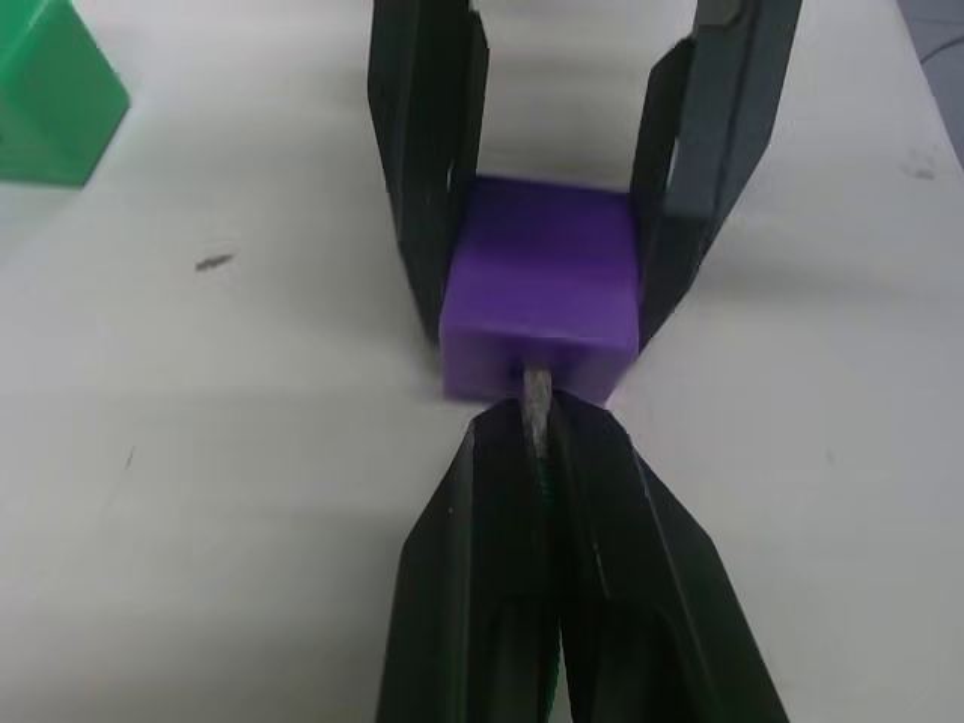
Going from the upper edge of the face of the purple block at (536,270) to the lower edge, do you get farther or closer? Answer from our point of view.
Closer
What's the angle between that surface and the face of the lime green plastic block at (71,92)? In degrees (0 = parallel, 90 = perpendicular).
85 deg
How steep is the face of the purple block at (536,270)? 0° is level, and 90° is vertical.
3 deg
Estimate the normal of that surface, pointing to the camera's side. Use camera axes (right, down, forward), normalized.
(0.03, -0.44, -0.90)
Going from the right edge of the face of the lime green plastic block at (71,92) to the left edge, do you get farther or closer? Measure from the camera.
Closer
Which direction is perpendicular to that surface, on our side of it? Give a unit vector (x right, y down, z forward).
(0.99, 0.07, -0.10)
